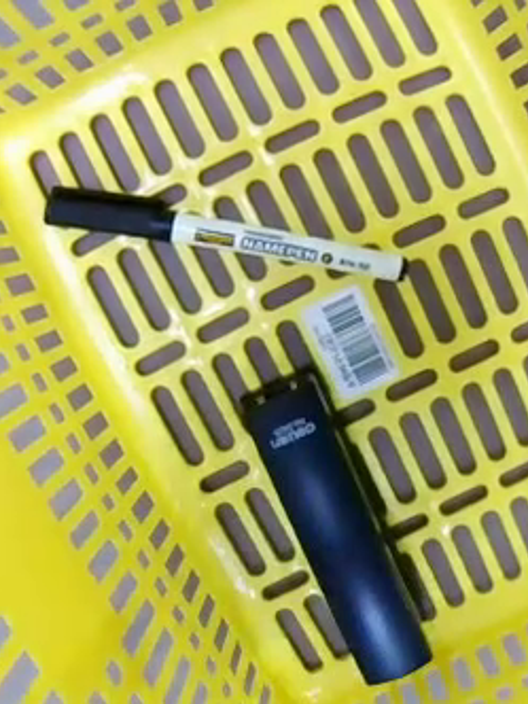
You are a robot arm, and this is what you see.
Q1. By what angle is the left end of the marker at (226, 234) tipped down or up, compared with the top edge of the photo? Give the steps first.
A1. Ends: left (46, 205); right (405, 272)
Result: 11° up.

